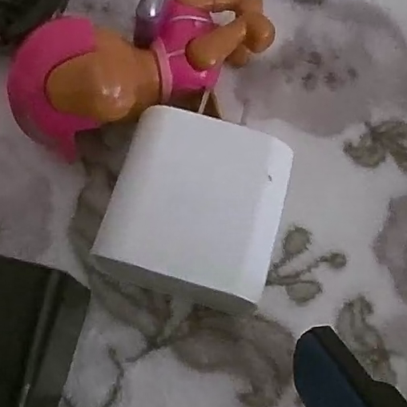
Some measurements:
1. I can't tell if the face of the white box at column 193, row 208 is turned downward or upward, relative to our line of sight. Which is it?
Upward
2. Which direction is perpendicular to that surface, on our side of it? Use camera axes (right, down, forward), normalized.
[0.10, -0.32, -0.94]
